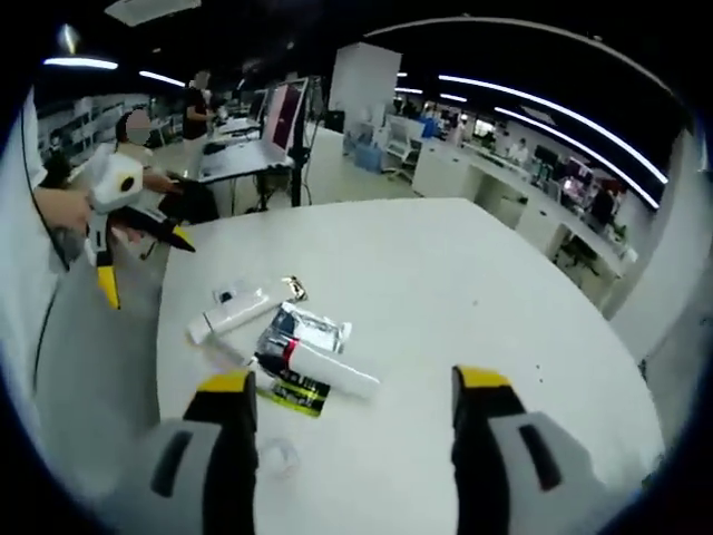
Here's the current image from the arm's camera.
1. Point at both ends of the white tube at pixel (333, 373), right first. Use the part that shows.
(376, 390) and (290, 353)
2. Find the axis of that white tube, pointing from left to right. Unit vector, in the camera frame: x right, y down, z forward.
x=0.89, y=0.45, z=0.06
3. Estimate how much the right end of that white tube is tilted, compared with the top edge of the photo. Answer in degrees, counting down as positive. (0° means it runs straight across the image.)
23
